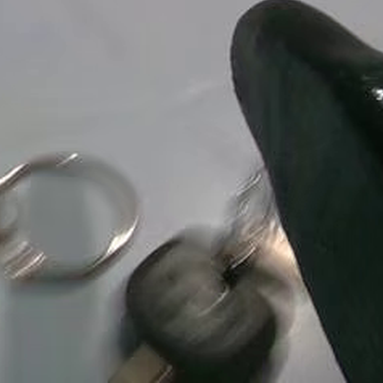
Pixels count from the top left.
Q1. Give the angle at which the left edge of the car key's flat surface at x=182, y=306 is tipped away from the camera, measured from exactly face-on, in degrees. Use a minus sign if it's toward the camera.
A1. 0

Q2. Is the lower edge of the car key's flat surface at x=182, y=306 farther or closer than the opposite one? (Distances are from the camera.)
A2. Closer

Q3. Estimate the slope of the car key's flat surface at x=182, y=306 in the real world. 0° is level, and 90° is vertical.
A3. 4 degrees

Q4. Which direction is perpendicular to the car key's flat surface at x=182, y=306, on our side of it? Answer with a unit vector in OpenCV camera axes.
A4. x=-0.01, y=-0.69, z=-0.73

